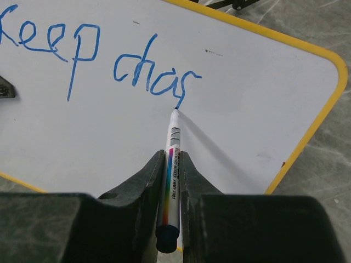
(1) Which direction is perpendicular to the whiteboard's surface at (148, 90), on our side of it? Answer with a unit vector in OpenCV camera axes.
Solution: (-0.23, 0.39, -0.89)
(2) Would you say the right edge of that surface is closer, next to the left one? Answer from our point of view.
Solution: Yes.
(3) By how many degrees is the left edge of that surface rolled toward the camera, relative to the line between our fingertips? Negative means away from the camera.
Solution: -12
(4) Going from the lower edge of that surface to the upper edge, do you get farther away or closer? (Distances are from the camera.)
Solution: Closer.
